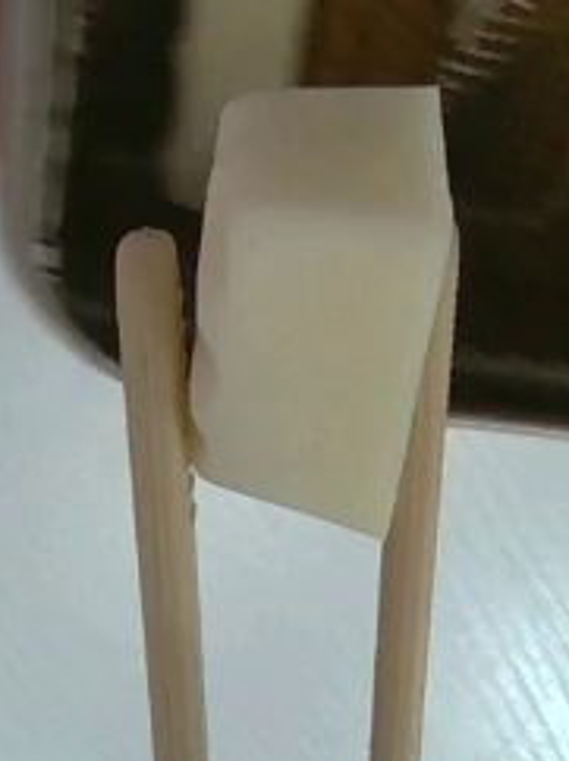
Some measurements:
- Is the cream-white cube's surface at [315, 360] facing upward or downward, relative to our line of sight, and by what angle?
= 31° down
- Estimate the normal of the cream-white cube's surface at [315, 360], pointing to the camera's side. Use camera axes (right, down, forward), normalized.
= [-0.06, 0.52, -0.85]
